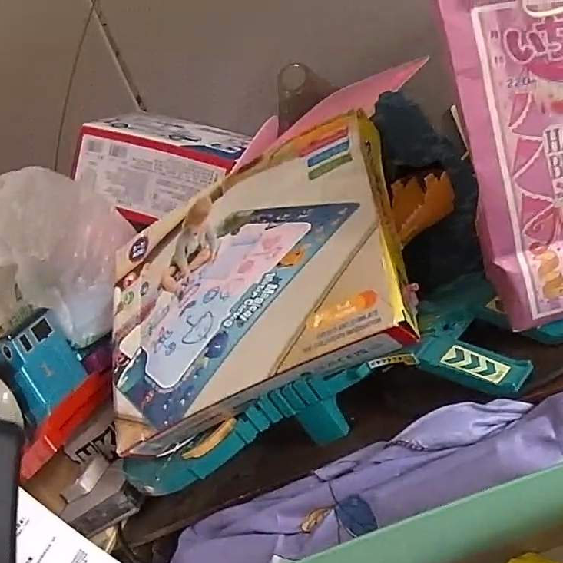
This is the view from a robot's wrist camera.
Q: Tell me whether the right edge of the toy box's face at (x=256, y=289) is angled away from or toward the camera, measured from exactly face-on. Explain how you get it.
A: Normal (right, down, forward): (-0.54, -0.36, -0.76)
Result: Toward
